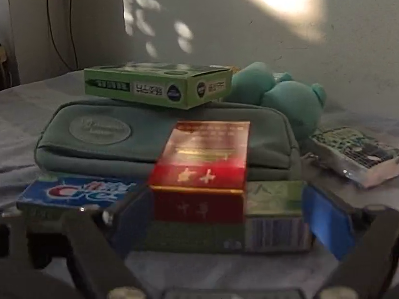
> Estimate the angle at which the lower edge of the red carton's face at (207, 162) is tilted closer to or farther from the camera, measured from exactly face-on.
closer by 56°
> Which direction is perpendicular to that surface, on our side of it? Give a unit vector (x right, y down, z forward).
(-0.07, -0.85, -0.52)
